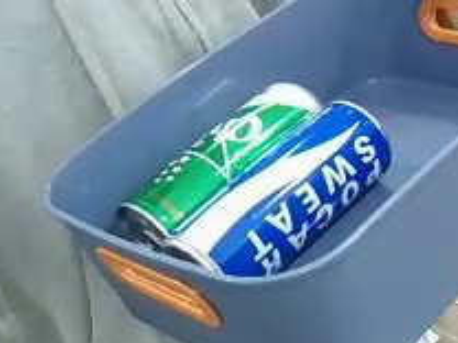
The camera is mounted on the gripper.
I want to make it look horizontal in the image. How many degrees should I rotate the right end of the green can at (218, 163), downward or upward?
turn it down by 37°
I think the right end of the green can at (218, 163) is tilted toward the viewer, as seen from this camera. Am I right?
no
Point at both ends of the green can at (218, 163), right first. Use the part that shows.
(313, 94) and (125, 235)
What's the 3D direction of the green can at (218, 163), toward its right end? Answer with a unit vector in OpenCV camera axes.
x=0.73, y=-0.57, z=0.37
